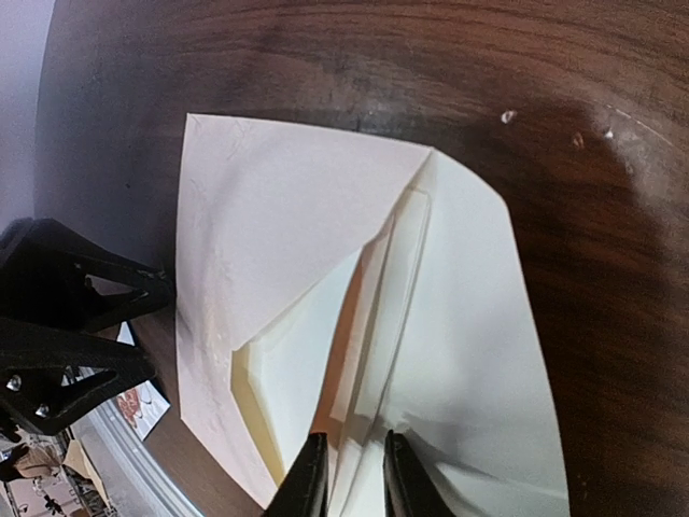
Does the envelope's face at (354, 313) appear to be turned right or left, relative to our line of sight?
Left.

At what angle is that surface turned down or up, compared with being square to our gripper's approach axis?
14 deg up.

